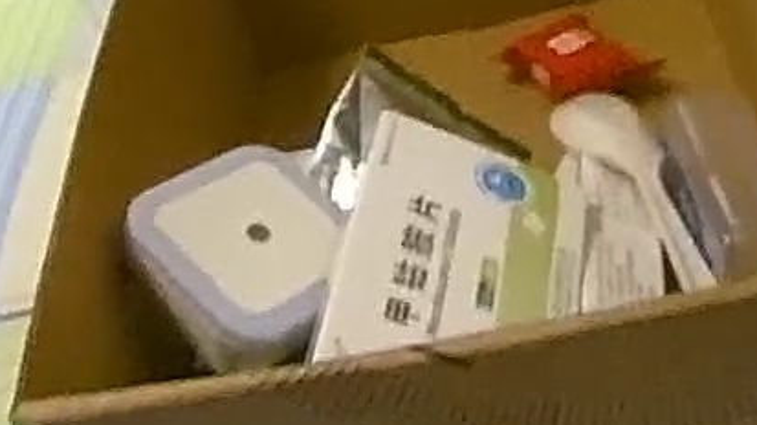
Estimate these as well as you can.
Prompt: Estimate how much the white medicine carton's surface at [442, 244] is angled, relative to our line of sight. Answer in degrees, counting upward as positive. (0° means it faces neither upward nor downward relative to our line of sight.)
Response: 44

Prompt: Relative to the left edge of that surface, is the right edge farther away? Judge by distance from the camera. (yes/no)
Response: yes

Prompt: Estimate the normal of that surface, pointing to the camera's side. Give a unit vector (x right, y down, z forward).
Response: [0.31, -0.67, -0.68]

